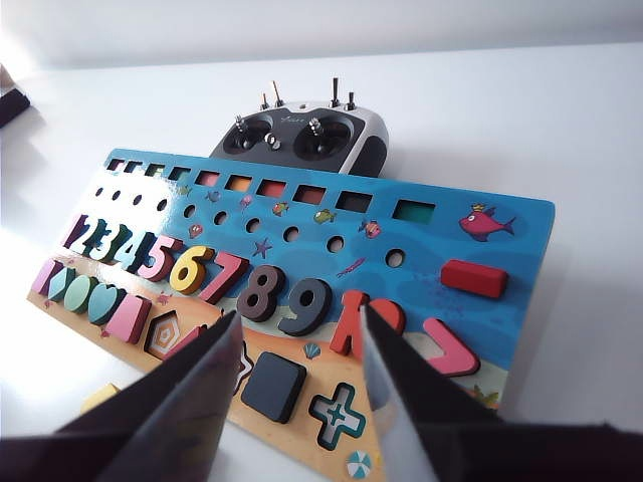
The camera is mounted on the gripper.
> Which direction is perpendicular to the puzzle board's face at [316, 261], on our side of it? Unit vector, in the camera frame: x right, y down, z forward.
x=-0.46, y=-0.39, z=-0.80
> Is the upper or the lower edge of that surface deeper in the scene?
upper
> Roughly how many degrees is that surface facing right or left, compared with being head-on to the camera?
left by 30°
